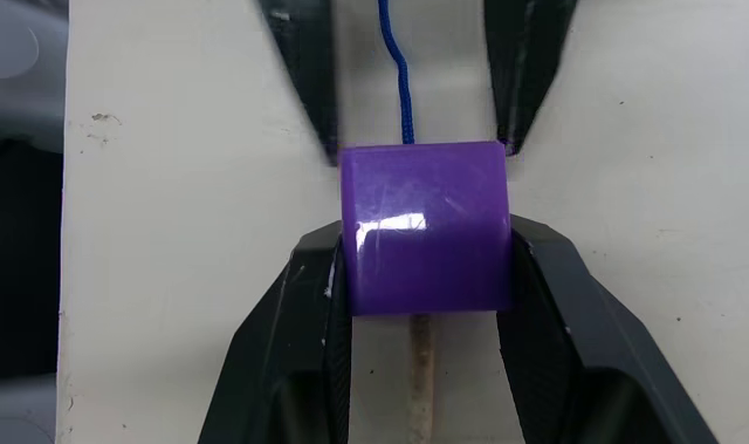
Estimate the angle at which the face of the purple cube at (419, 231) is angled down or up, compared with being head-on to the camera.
Up by 7 degrees.
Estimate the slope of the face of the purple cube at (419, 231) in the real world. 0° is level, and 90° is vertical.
5 degrees.
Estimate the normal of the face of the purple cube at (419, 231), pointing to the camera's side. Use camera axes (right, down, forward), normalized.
x=-0.06, y=-0.15, z=-0.99
